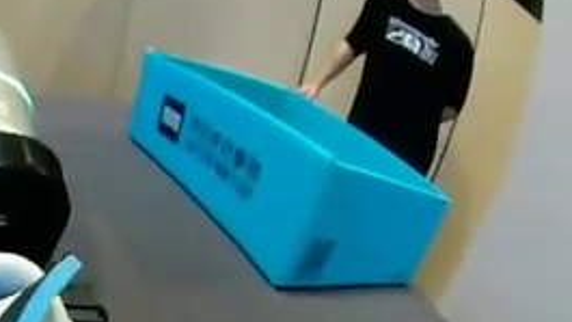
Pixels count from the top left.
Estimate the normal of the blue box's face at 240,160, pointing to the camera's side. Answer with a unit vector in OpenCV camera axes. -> (-0.67, -0.12, -0.74)
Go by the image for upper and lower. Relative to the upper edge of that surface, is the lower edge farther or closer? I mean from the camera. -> Closer.
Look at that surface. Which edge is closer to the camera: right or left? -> Right.
